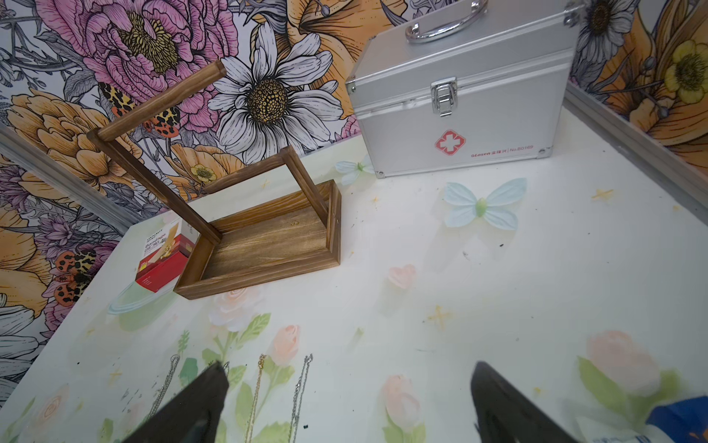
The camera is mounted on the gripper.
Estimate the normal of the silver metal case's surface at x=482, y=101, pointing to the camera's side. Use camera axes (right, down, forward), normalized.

x=-0.26, y=0.77, z=-0.59

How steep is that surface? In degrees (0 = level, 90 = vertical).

89°.

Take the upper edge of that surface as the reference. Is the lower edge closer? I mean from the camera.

Nope.

